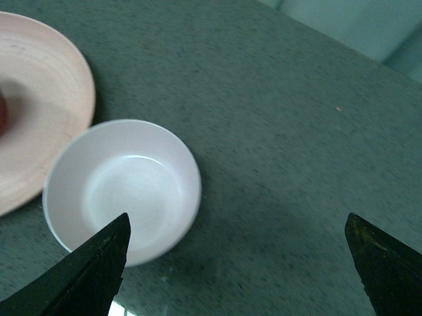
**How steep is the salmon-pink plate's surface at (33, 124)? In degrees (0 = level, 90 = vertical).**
1 degree

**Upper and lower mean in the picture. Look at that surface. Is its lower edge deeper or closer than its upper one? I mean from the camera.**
Closer

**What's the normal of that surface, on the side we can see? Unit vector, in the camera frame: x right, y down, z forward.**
x=0.11, y=-0.38, z=-0.92

